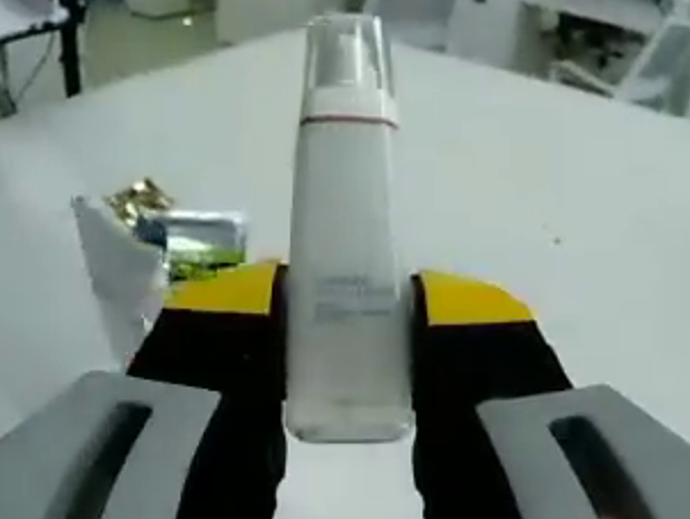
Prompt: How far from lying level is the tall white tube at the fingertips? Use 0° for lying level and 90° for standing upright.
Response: 27°

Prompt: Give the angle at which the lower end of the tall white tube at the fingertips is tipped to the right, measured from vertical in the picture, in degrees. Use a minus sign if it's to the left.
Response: 0

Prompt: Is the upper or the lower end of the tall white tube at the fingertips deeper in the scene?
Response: The upper end

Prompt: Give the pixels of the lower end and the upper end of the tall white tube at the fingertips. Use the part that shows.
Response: <347, 441> and <347, 17>

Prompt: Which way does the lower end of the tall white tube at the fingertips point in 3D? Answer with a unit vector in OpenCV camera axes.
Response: x=0.00, y=0.94, z=-0.35

